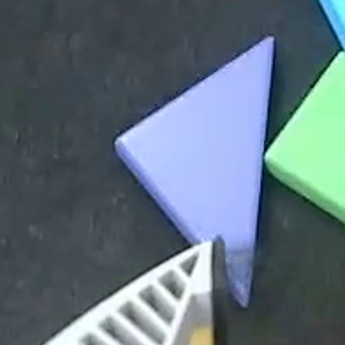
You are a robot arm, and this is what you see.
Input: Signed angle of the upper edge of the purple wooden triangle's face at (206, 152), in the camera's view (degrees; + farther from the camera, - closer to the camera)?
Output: 21
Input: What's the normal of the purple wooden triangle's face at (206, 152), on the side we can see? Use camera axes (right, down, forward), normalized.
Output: x=-0.02, y=-0.34, z=-0.94
